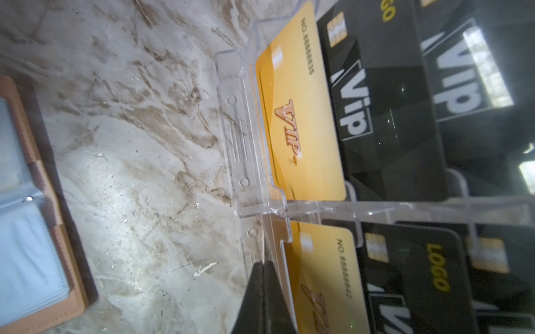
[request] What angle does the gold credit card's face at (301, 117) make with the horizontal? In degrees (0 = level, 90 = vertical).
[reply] 56 deg
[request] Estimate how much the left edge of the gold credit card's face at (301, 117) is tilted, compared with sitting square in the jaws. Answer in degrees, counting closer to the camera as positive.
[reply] -49
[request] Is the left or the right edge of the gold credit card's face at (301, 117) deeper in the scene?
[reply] left
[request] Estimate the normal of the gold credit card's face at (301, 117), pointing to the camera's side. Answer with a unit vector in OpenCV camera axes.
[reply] x=-0.75, y=0.07, z=-0.66
